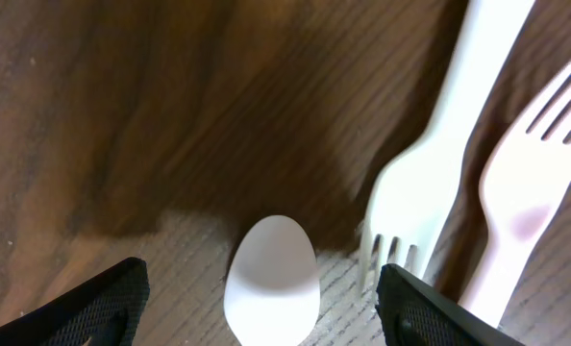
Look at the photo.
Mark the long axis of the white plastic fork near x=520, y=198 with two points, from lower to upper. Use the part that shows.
x=485, y=323 and x=559, y=63

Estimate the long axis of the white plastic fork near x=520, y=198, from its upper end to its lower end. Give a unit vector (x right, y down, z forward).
(-0.12, 0.97, 0.19)

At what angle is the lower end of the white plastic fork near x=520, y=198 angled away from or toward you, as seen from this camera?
Away by 9 degrees.

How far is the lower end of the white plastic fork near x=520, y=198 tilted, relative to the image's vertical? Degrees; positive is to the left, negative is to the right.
16

